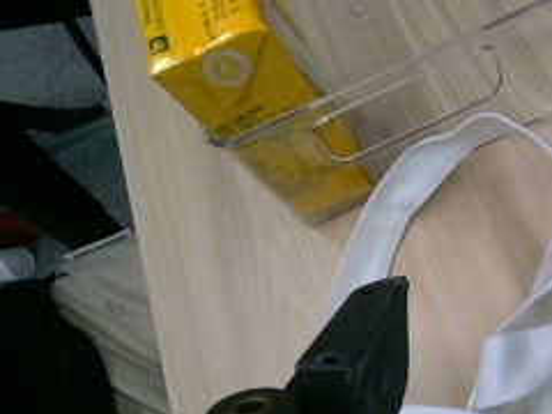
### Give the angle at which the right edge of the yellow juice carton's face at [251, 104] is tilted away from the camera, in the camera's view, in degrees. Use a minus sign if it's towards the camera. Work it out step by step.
Normal (right, down, forward): [0.20, 0.77, -0.61]
Result: 11

